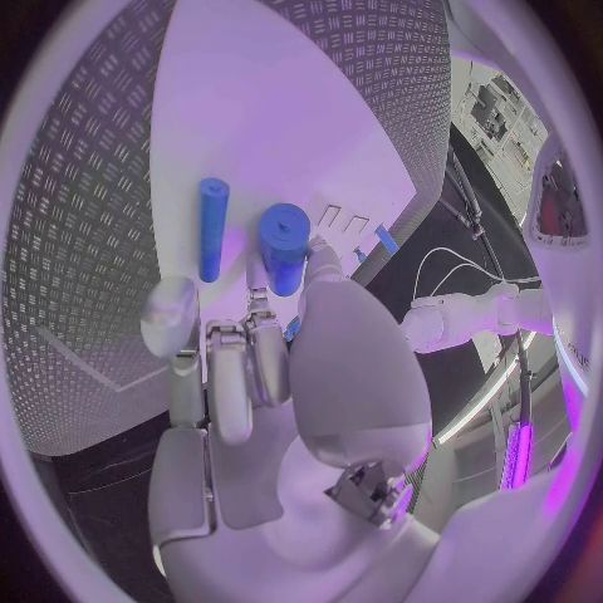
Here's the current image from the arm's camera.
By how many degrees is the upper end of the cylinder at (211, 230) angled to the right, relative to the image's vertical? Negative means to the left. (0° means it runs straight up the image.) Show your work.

Ends: upper (217, 178); lower (208, 282)
Result: 5

